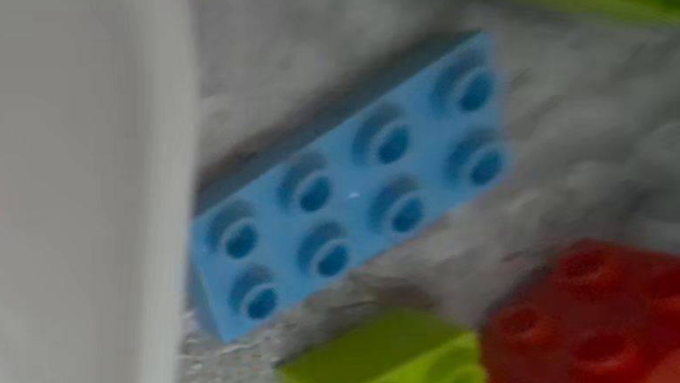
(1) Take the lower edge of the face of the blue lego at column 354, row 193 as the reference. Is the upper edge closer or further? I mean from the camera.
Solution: closer
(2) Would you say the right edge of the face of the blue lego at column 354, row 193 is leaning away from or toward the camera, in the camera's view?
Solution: away from the camera
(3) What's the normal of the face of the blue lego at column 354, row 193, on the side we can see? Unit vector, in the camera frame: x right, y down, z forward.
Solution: x=0.66, y=0.20, z=-0.73
